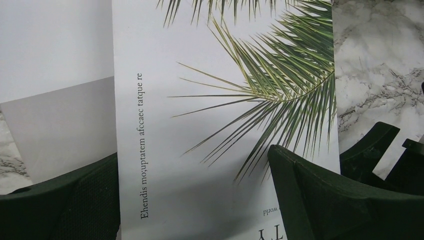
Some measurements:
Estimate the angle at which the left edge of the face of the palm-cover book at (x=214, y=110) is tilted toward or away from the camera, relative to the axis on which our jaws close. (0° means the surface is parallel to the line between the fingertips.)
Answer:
18° toward.
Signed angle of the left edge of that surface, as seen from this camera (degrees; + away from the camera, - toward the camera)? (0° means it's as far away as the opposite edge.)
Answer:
-19
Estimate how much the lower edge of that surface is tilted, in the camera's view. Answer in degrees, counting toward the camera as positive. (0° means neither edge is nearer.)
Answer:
6
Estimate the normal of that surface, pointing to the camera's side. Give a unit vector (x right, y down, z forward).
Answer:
x=0.31, y=-0.06, z=-0.95
